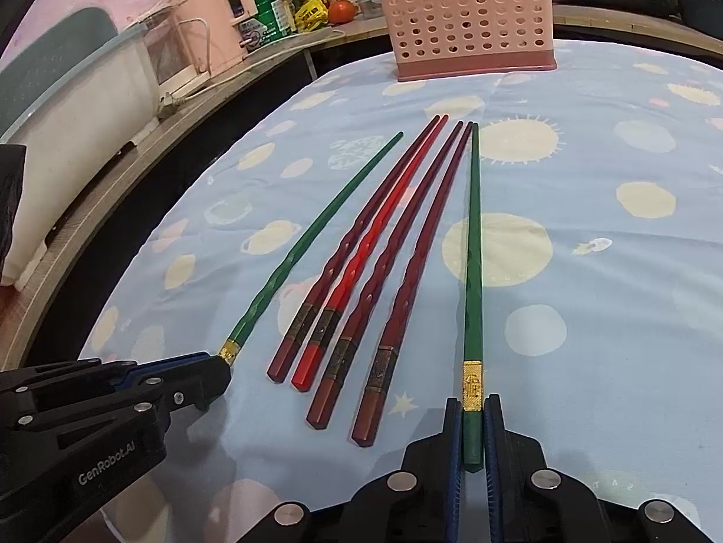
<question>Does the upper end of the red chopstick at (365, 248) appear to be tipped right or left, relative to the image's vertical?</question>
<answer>right</answer>
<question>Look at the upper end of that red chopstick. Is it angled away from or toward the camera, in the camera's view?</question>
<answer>away</answer>
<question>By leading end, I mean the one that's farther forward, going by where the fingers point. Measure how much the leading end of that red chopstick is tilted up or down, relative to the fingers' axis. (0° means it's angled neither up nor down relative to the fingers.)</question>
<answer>42 deg up</answer>
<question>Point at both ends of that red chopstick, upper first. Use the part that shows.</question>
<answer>(446, 115) and (297, 389)</answer>
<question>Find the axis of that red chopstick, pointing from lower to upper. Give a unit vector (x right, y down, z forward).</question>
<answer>[0.38, -0.75, 0.55]</answer>
